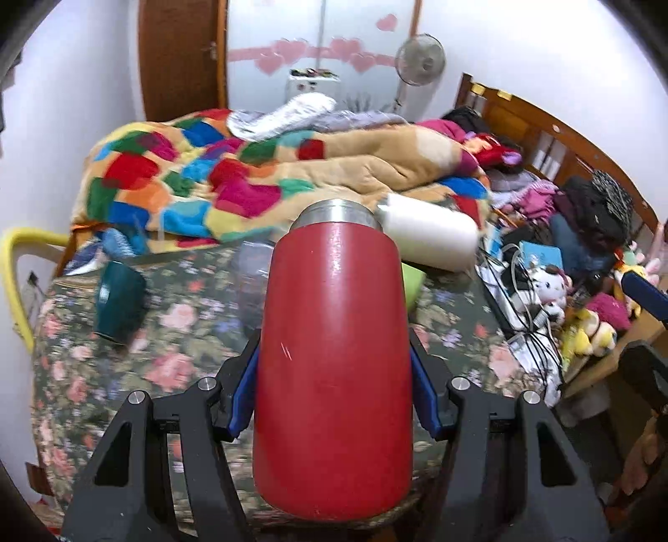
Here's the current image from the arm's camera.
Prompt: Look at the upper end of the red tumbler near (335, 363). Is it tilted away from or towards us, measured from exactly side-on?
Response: Away.

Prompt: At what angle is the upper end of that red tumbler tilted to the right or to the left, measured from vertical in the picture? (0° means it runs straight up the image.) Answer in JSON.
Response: {"direction": "right", "degrees": 2}

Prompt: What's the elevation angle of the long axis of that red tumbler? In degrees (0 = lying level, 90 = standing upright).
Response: 12 deg.

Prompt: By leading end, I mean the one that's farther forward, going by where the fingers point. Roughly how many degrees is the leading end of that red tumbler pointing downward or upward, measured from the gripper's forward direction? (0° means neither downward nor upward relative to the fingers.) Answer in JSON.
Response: {"direction": "up", "degrees": 48}

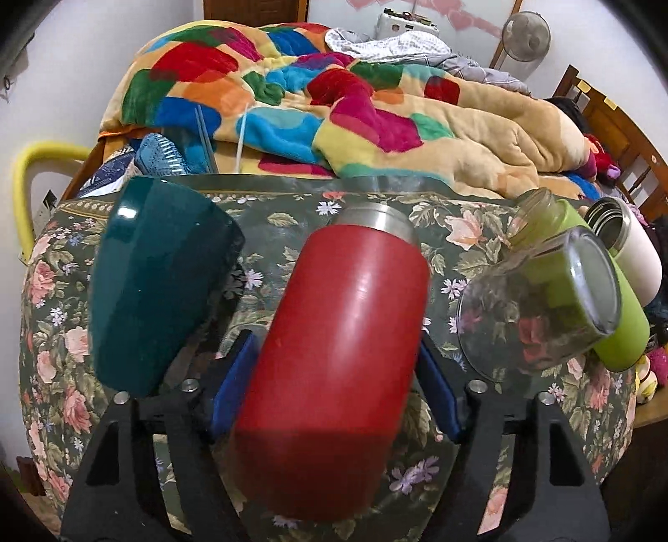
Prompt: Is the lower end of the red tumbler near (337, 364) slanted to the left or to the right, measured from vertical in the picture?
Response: Left.

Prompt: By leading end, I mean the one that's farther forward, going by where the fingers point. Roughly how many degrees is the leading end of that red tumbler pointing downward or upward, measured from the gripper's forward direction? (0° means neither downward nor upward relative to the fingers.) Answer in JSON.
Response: {"direction": "up", "degrees": 50}

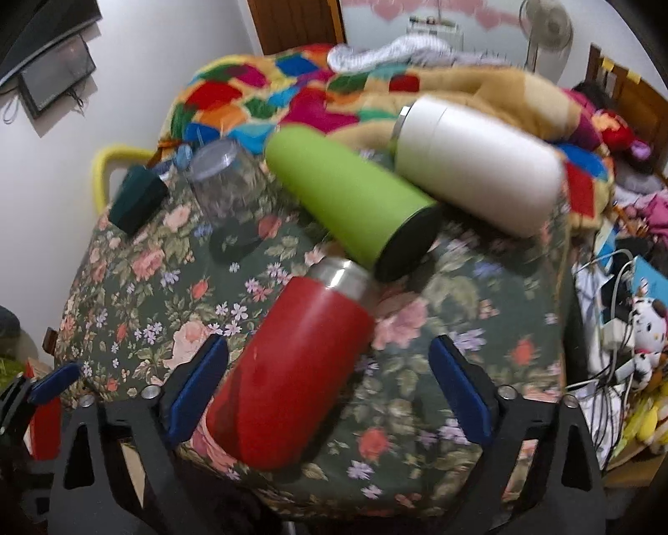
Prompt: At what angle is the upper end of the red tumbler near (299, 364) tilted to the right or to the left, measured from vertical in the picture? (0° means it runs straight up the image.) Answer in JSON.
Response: {"direction": "right", "degrees": 29}

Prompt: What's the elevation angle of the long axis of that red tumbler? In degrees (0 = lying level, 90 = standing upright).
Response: 1 deg.

